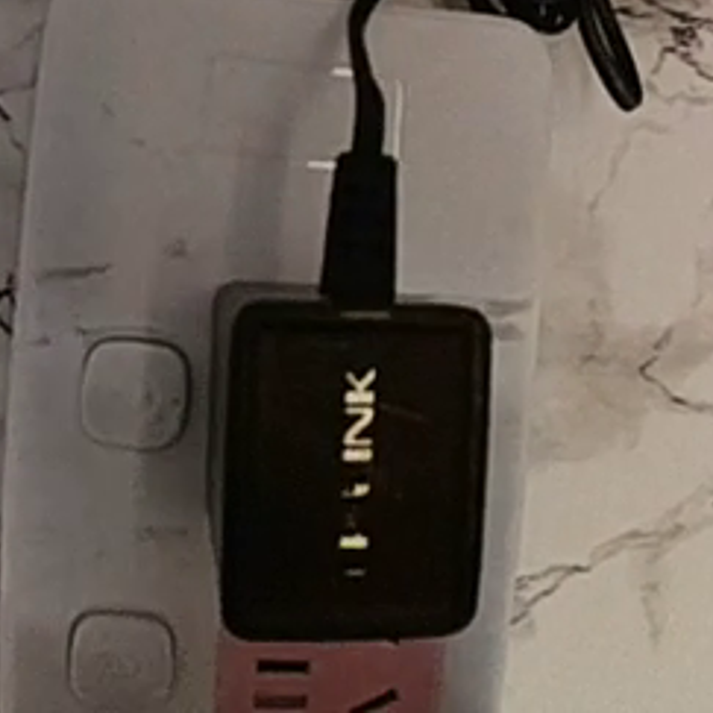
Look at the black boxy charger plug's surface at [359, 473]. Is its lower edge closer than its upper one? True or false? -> false
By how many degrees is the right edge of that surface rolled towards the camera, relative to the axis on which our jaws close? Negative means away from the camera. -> -7
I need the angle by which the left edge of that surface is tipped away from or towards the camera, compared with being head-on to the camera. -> towards the camera by 7 deg
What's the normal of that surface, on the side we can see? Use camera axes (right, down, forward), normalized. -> x=0.12, y=0.13, z=-0.98
